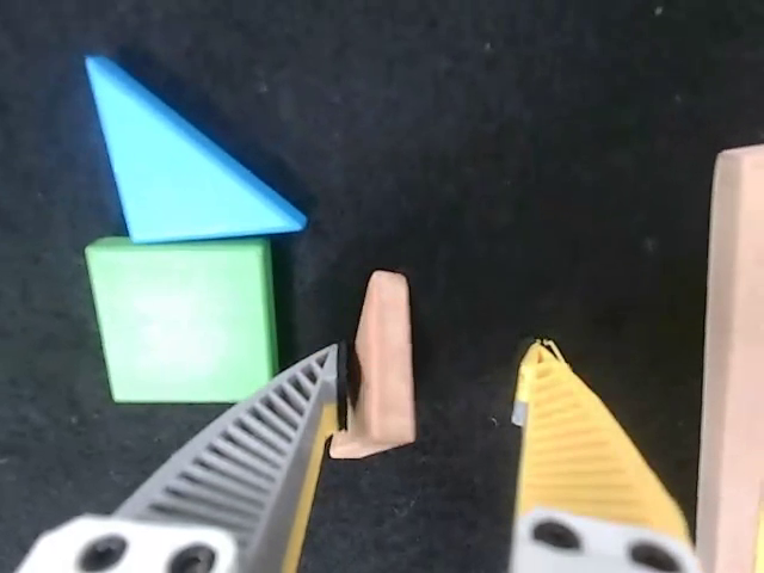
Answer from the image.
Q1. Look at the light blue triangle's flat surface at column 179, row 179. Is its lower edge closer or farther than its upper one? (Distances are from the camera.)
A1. Farther

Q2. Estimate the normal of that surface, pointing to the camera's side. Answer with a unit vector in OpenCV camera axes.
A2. (-0.01, 0.35, -0.94)

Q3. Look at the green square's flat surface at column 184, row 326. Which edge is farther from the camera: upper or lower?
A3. The lower edge

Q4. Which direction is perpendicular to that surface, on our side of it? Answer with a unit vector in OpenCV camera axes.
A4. (-0.01, 0.35, -0.94)

